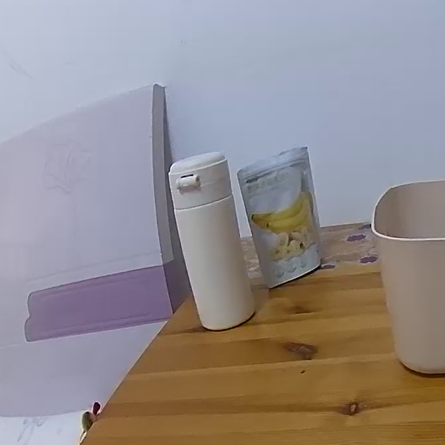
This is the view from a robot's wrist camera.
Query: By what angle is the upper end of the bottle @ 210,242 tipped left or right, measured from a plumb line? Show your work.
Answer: Ends: upper 195,156; lower 231,328
Axis, lower to upper (right, down, forward): (-0.21, -0.95, -0.24)
Up: (-0.21, -0.95, -0.22)
Result: 0 deg.
